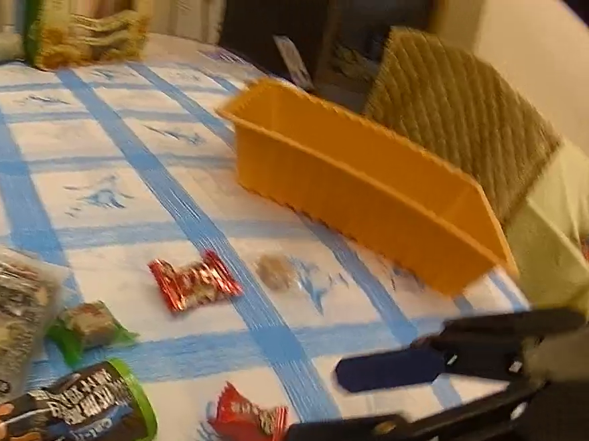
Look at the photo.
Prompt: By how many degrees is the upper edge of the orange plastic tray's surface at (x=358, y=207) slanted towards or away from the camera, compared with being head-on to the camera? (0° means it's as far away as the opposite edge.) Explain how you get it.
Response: Normal (right, down, forward): [-0.30, 0.65, -0.70]
Result: 40° towards.

